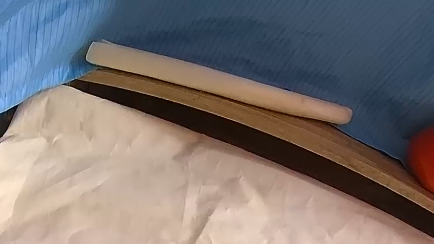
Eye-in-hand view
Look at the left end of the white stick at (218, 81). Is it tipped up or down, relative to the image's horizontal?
Up.
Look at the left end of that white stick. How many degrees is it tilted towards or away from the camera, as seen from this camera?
Towards by 3 deg.
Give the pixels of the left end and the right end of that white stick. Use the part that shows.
(85, 56) and (347, 127)
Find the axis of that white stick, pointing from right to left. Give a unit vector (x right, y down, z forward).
(-0.95, -0.30, -0.08)
